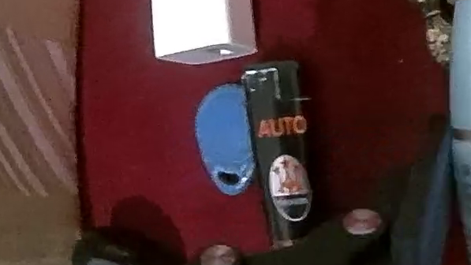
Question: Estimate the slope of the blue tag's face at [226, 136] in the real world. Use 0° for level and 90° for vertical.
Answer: 2°.

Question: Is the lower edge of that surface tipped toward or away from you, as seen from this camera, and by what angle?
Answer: Away by 3°.

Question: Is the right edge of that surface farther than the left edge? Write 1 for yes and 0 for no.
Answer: 0

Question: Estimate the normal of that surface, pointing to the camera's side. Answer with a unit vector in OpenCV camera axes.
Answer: (-0.51, 0.05, -0.86)

